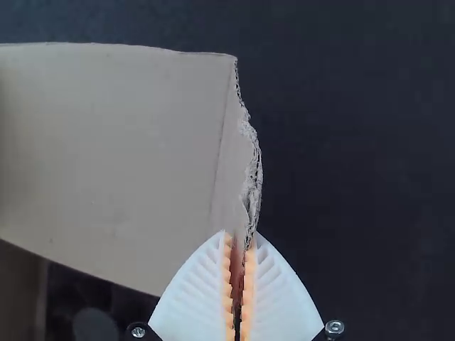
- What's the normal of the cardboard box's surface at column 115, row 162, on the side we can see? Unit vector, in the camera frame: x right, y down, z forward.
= [-0.18, 0.00, -0.98]
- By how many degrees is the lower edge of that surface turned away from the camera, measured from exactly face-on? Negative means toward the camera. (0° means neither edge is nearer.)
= -1
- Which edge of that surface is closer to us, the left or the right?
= Right
